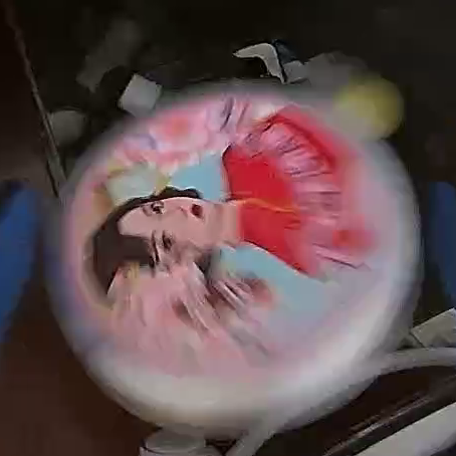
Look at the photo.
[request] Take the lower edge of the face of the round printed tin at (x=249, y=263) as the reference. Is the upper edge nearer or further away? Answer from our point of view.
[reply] further away
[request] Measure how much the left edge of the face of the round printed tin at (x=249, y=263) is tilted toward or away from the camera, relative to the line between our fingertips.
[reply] 1° toward
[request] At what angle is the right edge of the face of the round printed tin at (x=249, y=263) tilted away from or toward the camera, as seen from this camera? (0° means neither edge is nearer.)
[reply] 3° away
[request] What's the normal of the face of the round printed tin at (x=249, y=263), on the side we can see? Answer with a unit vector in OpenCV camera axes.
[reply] x=0.01, y=-0.37, z=-0.93
